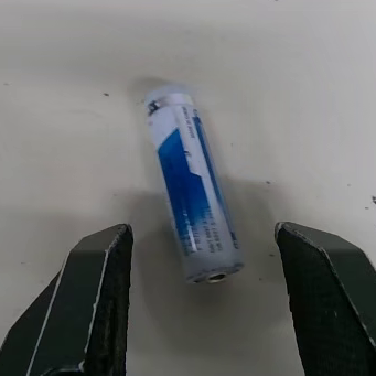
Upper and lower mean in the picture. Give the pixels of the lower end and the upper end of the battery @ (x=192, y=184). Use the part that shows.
(x=217, y=281) and (x=166, y=85)
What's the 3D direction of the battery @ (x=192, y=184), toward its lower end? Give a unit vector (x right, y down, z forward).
x=0.23, y=0.90, z=-0.36
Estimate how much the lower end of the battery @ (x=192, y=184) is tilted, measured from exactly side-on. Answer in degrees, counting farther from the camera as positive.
-23
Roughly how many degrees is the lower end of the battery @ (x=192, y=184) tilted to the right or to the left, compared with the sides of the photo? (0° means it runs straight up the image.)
15 deg to the right
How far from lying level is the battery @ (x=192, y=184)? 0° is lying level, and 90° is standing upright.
2 deg
